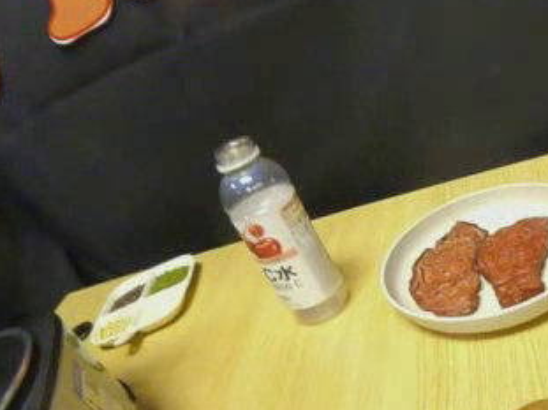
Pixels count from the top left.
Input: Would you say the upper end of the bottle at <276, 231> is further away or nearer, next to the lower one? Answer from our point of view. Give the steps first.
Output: Ends: upper <229, 141>; lower <329, 318>
Axis, lower to upper (right, down, forward): [-0.43, -0.87, -0.24]
Result: nearer
